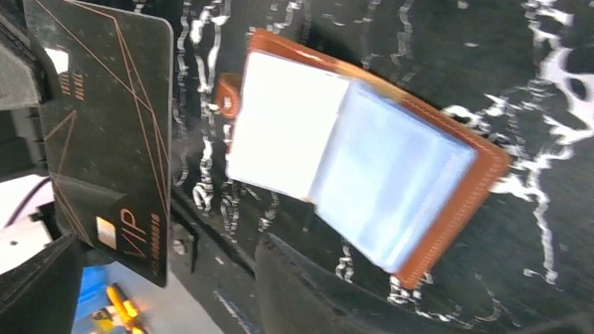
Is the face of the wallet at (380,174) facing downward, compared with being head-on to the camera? yes
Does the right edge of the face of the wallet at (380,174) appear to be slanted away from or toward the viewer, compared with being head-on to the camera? toward the viewer
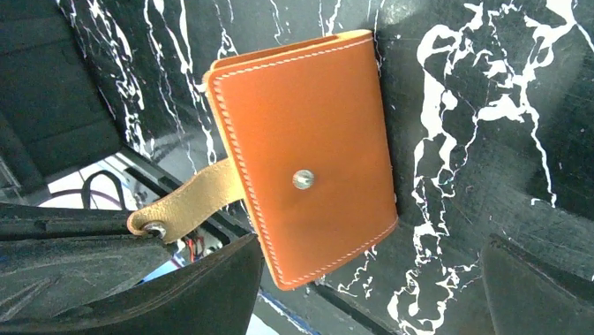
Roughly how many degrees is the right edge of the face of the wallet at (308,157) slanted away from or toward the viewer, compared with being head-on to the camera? away from the viewer by 28°
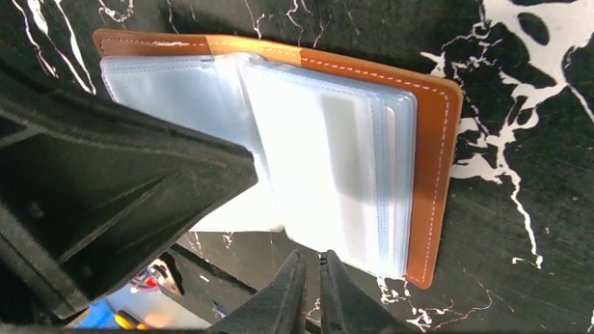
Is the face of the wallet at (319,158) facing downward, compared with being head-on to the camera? yes
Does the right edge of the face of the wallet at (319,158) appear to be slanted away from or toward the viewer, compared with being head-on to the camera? toward the viewer
